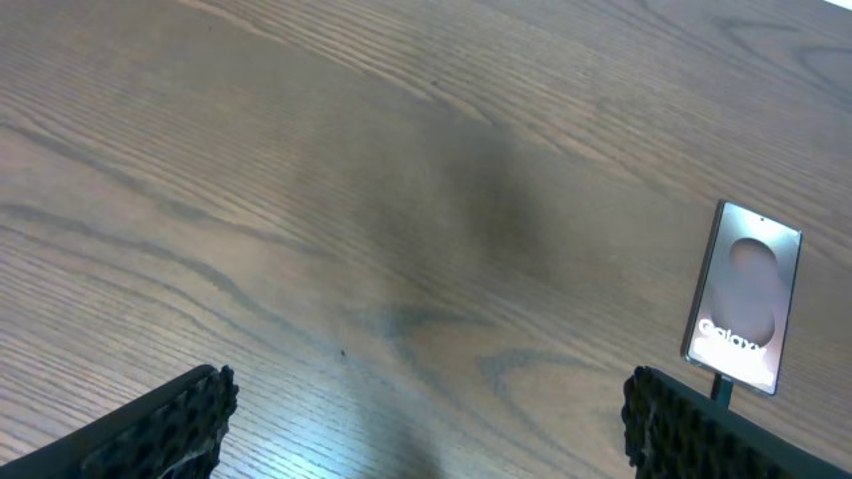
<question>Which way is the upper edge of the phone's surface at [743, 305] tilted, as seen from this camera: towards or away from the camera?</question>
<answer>away</answer>
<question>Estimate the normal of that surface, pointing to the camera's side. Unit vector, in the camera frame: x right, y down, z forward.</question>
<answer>(0.07, -0.32, -0.94)</answer>
